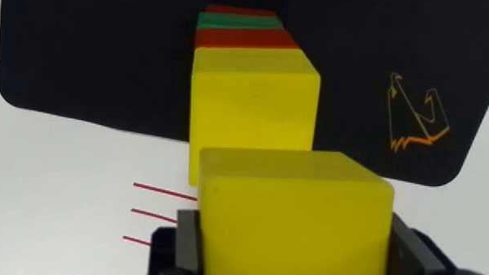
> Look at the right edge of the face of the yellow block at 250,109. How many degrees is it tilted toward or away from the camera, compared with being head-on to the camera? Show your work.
Normal (right, down, forward): x=0.02, y=0.32, z=-0.95
Result: 2 degrees away
